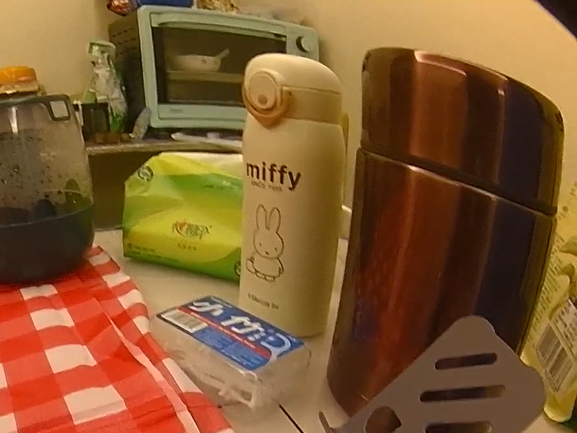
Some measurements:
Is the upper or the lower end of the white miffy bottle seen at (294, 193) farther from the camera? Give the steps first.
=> Ends: upper (295, 55); lower (279, 332)
Axis, lower to upper (right, down, forward): x=0.12, y=-0.96, z=-0.24
Result: the lower end
